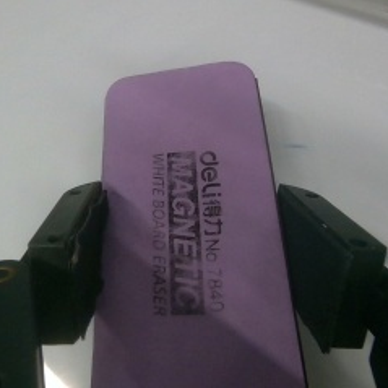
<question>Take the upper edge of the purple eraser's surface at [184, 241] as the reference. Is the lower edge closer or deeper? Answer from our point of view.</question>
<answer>Closer</answer>
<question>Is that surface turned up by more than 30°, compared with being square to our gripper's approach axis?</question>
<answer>Yes</answer>
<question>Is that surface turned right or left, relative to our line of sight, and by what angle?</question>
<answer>5° left</answer>
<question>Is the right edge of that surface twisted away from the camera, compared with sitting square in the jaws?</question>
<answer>No</answer>
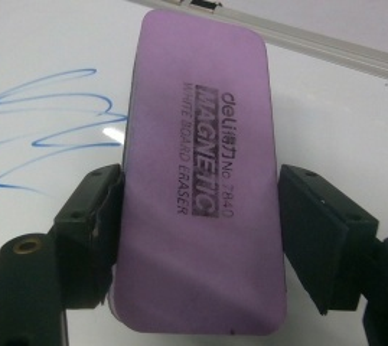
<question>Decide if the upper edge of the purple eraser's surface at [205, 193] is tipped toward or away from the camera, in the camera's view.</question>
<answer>Away</answer>
